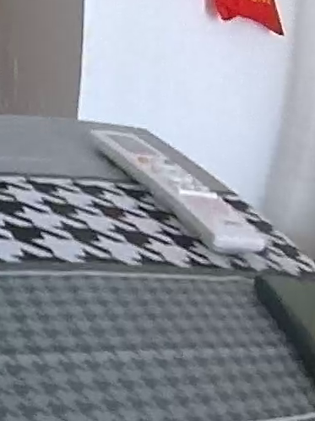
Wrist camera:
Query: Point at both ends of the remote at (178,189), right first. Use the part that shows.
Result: (256,259) and (94,127)
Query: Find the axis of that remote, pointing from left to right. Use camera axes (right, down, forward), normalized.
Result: (0.53, 0.44, -0.73)
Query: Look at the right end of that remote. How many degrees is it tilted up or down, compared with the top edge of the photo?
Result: 39° down
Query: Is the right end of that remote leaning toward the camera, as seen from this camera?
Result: Yes
